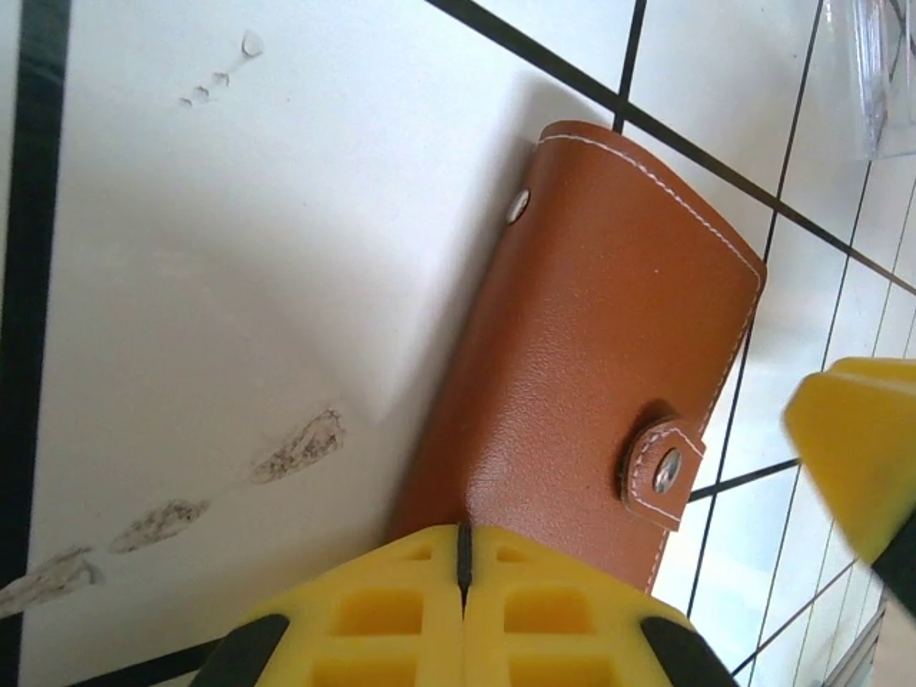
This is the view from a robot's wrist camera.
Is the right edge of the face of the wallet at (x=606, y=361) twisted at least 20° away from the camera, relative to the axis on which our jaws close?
Yes
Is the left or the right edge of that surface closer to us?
Left
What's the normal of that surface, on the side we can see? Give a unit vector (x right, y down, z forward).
[0.58, 0.19, -0.79]
